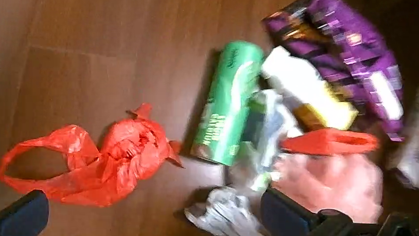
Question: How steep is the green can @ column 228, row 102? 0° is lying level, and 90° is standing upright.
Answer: 1°

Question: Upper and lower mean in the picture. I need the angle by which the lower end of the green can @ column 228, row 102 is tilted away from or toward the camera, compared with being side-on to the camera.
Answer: 9° toward the camera

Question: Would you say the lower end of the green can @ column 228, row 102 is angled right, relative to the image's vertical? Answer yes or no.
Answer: no

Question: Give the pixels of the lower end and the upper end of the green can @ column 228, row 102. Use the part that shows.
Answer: column 209, row 163 and column 245, row 41

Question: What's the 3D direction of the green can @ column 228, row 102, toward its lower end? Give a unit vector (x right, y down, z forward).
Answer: x=-0.29, y=0.95, z=-0.09

